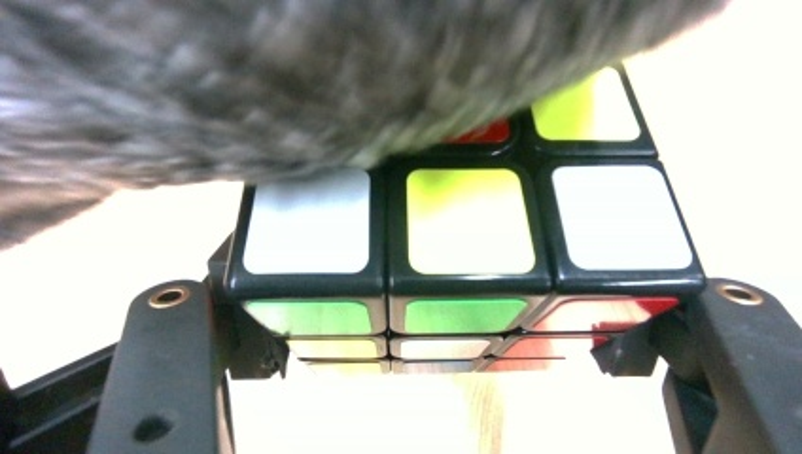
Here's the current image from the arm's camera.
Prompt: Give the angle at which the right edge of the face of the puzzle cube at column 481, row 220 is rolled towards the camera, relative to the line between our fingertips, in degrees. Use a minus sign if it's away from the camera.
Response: 0

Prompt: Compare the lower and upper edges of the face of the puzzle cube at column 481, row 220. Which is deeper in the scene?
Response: upper

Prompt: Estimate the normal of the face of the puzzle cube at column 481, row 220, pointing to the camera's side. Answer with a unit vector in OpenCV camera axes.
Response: (-0.01, -0.48, -0.88)

